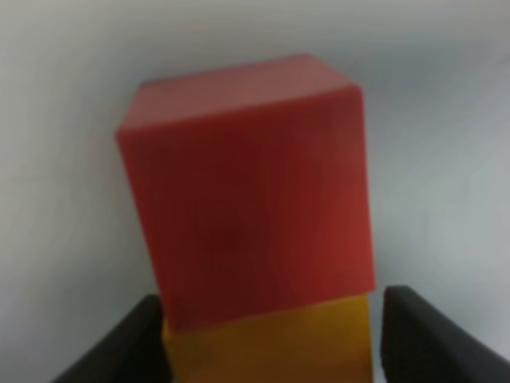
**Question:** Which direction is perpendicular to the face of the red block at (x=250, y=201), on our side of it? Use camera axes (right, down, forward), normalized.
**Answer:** x=0.13, y=0.40, z=-0.91

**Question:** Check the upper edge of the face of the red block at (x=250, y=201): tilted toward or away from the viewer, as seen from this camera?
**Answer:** Toward

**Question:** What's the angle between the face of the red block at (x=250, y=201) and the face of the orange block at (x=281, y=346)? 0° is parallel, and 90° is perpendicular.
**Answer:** 2 degrees

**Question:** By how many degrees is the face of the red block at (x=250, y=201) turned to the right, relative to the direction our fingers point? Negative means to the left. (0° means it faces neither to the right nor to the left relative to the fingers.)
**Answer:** 7

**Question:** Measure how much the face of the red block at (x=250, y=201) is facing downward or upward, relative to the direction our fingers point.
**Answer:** Down by 2 degrees

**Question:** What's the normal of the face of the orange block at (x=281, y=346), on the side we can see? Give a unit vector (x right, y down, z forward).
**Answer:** x=0.12, y=0.42, z=-0.90

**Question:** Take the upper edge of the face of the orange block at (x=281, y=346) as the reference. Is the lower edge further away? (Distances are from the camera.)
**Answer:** Yes

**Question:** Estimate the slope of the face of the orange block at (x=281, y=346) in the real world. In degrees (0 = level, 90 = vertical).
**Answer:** 2 degrees

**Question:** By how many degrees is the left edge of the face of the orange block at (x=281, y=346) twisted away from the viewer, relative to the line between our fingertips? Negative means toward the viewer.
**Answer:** -6

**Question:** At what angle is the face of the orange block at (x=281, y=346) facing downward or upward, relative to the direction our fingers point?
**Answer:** Down by 3 degrees

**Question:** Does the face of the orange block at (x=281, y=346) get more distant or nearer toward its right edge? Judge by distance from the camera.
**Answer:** More distant

